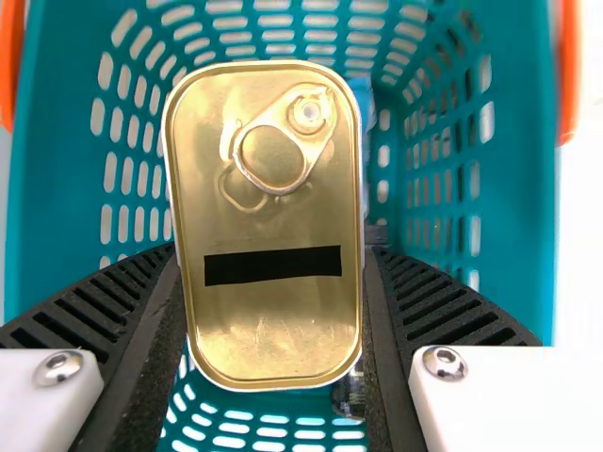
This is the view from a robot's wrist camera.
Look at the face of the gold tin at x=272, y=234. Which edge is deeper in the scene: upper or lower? The lower edge.
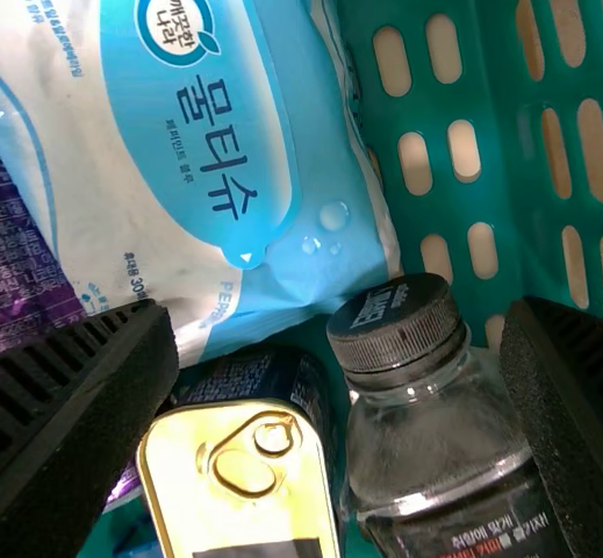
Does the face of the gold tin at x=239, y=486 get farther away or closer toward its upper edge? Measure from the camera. Closer.
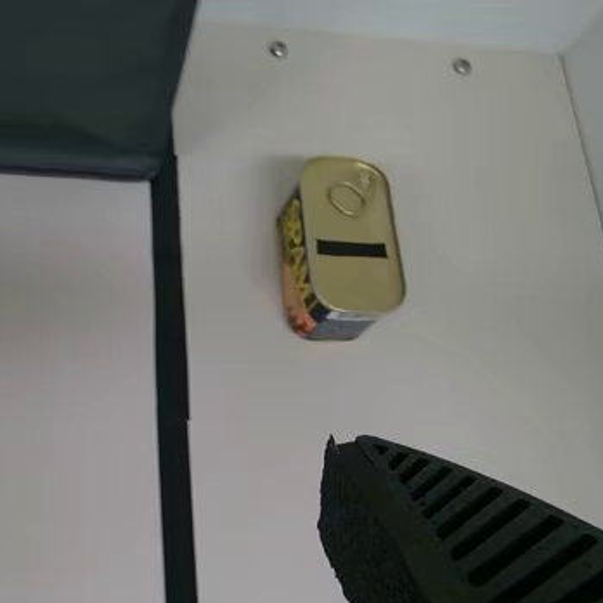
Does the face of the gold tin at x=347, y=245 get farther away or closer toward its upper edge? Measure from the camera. Farther away.
